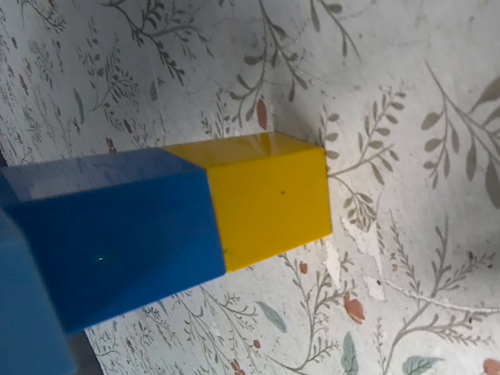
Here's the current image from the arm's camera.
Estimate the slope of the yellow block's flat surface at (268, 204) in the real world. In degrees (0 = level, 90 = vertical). 85°.
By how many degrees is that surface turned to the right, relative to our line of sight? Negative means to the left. 26
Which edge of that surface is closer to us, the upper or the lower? The upper edge.
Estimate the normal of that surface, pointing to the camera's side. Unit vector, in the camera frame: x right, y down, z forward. x=0.39, y=0.27, z=-0.88
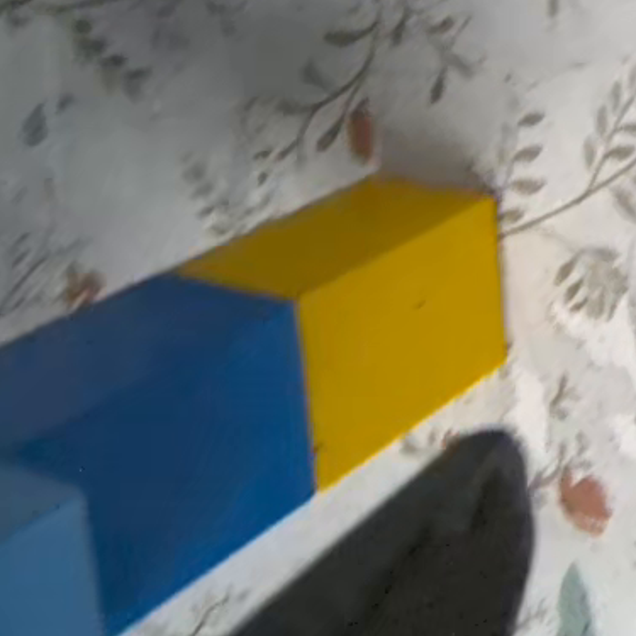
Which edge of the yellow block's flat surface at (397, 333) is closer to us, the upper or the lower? The upper edge.
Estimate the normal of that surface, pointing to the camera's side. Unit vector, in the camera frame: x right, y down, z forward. x=0.50, y=0.24, z=-0.84
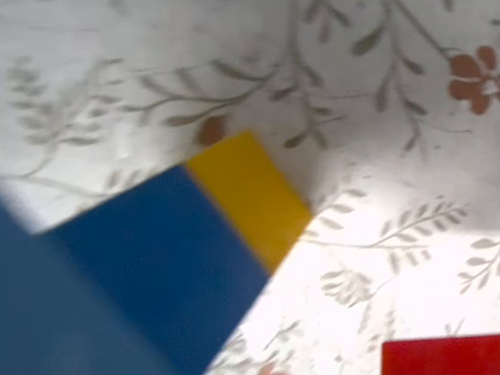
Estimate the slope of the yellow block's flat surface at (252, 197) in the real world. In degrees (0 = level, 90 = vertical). 77°.
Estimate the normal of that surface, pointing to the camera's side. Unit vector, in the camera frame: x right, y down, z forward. x=0.62, y=-0.44, z=-0.65
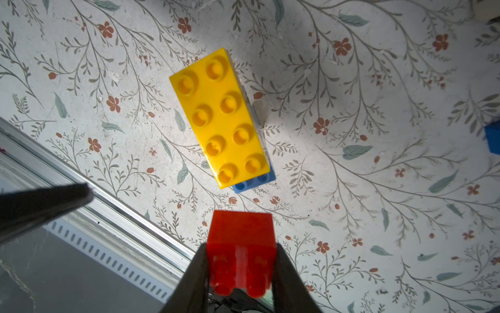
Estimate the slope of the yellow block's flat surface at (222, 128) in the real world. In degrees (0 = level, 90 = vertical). 1°.
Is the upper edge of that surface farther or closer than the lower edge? Closer.
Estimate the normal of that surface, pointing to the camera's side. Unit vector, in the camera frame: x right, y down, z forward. x=-0.03, y=0.31, z=-0.95
